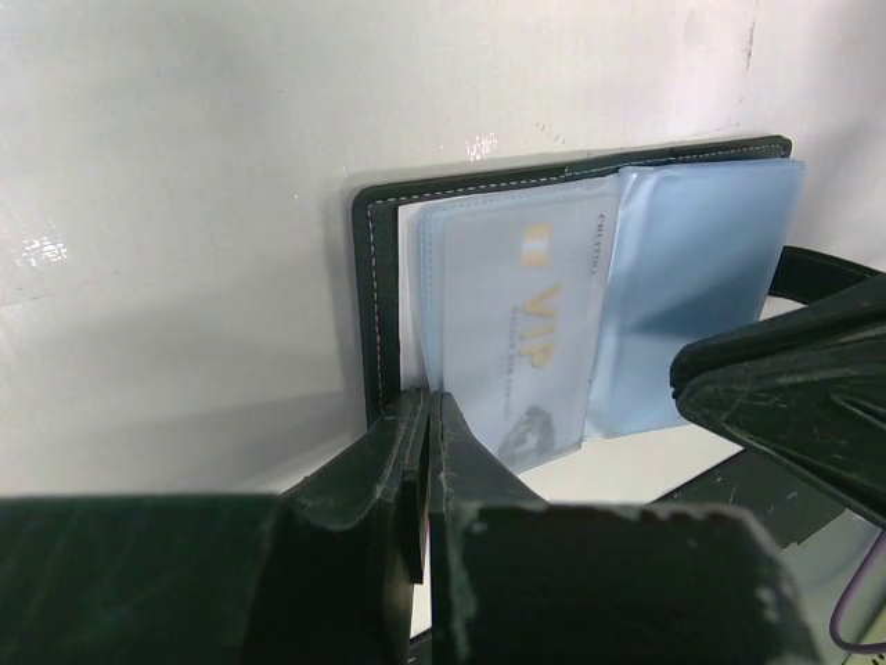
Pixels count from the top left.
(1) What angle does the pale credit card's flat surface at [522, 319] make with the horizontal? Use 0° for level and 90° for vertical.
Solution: 2°.
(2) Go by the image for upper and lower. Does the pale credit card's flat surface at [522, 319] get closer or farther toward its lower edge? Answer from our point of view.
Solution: Farther.
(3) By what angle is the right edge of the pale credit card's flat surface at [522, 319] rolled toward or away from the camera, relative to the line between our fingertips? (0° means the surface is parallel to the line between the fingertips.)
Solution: Away by 30°.
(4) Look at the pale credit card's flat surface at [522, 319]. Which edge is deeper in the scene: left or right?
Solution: Right.
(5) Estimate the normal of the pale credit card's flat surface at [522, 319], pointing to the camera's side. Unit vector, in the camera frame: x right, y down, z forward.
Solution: [0.48, 0.42, -0.77]
